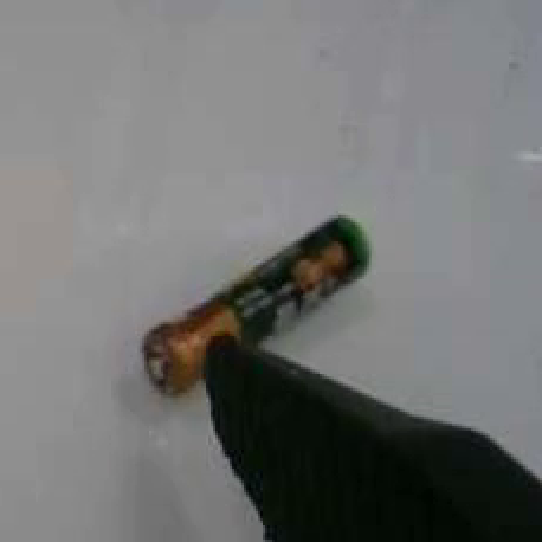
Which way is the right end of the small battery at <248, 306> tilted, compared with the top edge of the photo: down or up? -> up
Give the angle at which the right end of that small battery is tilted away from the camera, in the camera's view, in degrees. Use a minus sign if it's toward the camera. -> 38
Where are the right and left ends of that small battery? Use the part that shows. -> <365, 236> and <145, 369>
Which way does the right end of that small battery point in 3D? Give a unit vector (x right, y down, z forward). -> (0.70, -0.35, 0.63)
